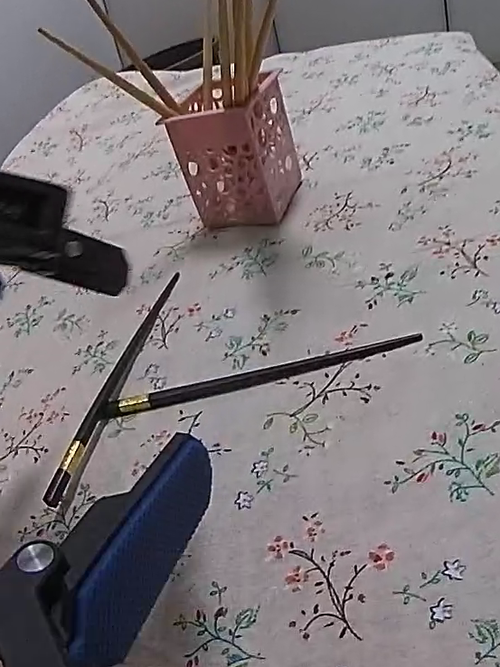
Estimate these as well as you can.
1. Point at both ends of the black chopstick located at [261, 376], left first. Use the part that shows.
[101, 412] and [422, 336]
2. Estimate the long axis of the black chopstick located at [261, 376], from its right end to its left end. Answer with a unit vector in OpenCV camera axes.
(-0.95, 0.23, 0.20)
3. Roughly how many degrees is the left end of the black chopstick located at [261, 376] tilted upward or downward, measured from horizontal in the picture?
down by 13 deg
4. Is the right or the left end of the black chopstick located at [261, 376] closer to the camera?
right
